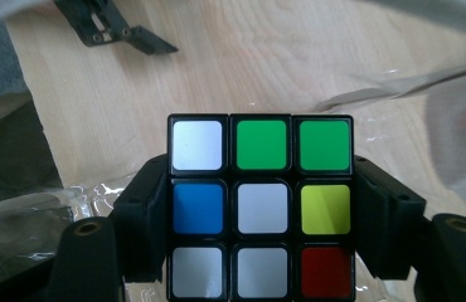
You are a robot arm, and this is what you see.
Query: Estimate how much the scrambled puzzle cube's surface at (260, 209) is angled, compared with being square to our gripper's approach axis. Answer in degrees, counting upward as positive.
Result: 23
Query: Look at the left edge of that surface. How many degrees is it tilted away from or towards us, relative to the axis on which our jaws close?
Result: towards us by 1°
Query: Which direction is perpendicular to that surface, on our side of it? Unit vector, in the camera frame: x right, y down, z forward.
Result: x=0.03, y=-0.08, z=-1.00
